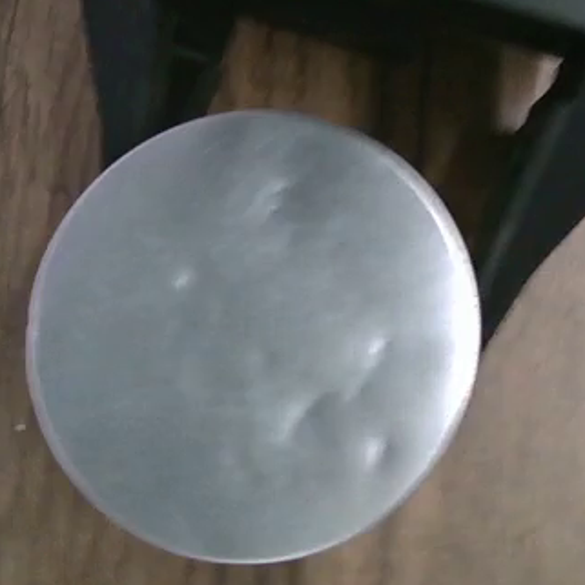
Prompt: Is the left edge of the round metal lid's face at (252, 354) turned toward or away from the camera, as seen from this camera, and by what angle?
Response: away from the camera by 5 degrees

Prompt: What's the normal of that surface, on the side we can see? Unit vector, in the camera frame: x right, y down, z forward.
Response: [-0.03, -0.16, -0.99]

